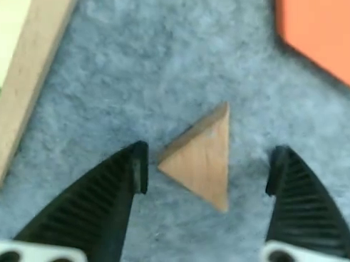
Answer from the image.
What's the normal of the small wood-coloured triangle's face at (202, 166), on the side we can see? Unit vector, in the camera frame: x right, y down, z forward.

[-0.04, 0.59, -0.80]

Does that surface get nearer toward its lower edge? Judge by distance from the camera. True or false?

false

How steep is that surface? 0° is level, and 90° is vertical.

2 degrees

